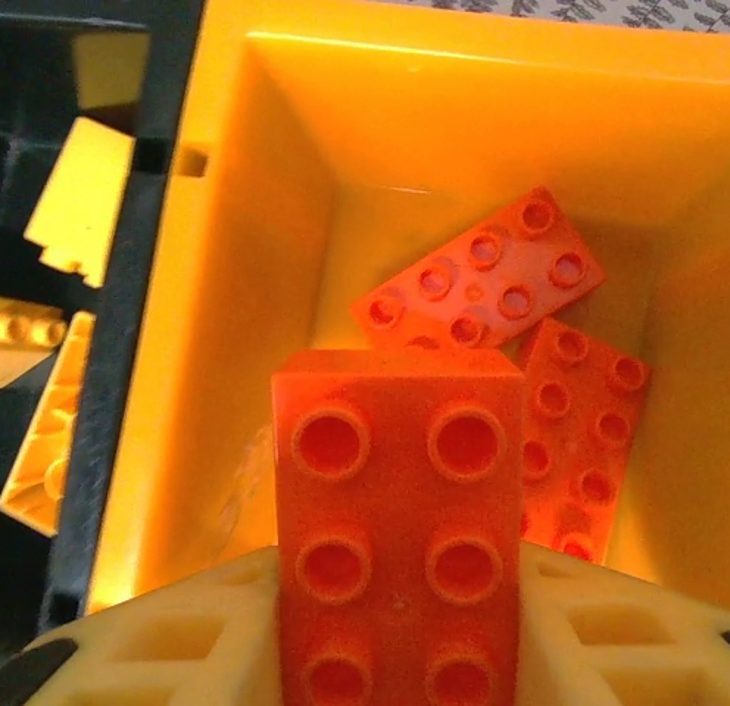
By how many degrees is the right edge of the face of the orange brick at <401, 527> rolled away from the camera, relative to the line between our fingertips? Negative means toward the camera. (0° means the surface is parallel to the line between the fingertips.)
0
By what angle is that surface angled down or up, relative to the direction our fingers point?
17 degrees up.
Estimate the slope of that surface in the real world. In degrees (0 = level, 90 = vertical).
13 degrees.
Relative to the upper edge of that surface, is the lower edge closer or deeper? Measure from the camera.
Deeper.
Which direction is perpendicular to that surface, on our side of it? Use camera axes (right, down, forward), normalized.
[-0.04, 0.13, -0.99]
